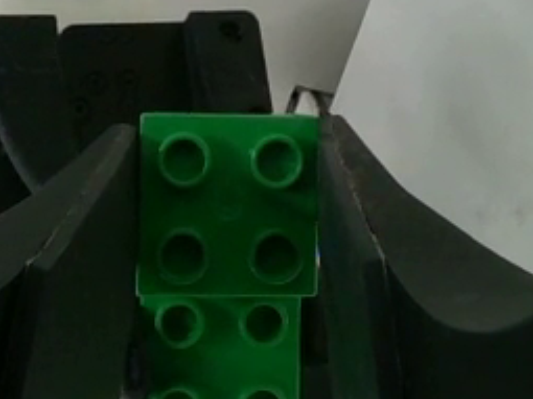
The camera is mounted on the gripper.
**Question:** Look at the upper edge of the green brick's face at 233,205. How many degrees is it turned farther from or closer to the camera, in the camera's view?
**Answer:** Closer to the camera by 16 degrees

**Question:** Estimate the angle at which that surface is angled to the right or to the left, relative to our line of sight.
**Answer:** To the right by 1 degree

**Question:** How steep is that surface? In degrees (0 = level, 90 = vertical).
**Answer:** 80 degrees

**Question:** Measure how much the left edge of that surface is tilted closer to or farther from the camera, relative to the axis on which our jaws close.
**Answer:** Closer to the camera by 3 degrees

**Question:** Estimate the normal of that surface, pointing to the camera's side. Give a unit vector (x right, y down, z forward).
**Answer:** x=0.06, y=0.28, z=-0.96

